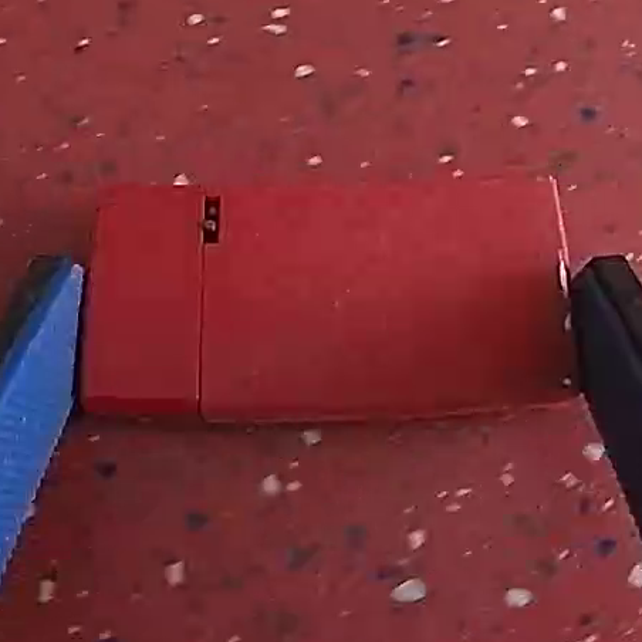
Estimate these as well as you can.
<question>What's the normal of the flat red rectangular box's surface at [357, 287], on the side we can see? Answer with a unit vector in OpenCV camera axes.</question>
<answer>x=0.01, y=-0.31, z=-0.95</answer>
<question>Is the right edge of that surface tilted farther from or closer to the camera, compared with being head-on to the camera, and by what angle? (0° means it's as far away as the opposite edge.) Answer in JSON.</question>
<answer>{"direction": "farther", "degrees": 3}</answer>
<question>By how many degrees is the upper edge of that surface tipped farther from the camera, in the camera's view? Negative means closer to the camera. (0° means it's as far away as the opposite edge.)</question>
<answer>20</answer>
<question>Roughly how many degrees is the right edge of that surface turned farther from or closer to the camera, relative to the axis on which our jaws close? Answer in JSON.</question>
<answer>{"direction": "farther", "degrees": 1}</answer>
